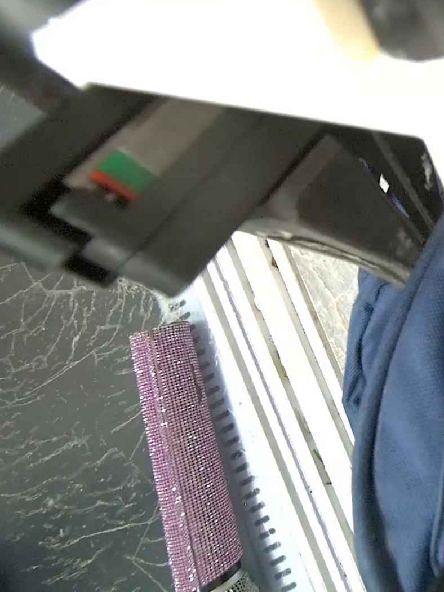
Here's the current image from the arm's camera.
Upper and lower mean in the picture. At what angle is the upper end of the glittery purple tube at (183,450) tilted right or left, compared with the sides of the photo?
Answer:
11 degrees left
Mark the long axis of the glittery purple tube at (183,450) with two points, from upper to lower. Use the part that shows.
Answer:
(160,327) and (209,586)
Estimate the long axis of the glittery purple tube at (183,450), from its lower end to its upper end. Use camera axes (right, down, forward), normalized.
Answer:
x=-0.19, y=-0.96, z=0.20
